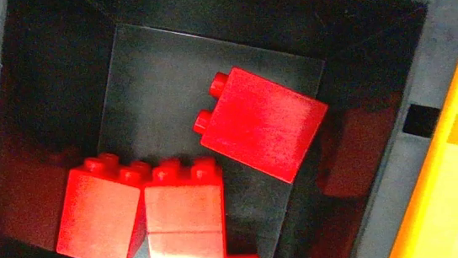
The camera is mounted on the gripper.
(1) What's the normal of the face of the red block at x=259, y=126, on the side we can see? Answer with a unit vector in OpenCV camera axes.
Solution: (-0.01, 0.05, -1.00)
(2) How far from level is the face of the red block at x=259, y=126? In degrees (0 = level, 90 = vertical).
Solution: 1 degree
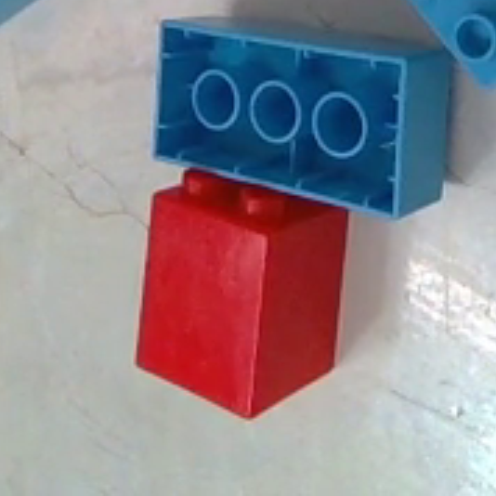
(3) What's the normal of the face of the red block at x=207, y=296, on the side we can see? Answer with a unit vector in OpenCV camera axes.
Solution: (-0.59, 0.21, -0.78)
